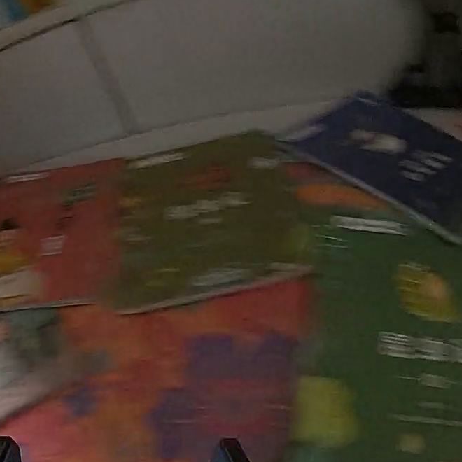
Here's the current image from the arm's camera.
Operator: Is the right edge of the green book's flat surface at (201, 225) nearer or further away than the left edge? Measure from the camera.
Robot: Nearer
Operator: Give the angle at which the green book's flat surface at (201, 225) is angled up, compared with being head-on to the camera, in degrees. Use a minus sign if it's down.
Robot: 50
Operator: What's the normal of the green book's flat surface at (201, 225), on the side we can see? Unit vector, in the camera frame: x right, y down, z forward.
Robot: x=-0.18, y=-0.74, z=-0.65
